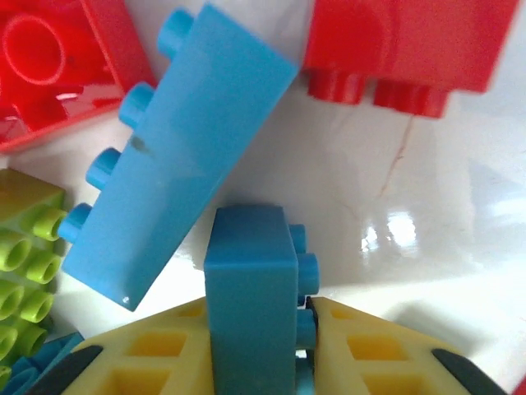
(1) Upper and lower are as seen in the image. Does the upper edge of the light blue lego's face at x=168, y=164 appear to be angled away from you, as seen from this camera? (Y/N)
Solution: N
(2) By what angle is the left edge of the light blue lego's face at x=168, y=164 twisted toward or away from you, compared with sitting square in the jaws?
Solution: 4° away from me.
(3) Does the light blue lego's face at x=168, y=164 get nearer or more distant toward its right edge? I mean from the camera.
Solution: Nearer.
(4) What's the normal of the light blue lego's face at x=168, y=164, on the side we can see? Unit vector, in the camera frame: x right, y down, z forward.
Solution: (-0.07, 0.32, -0.94)
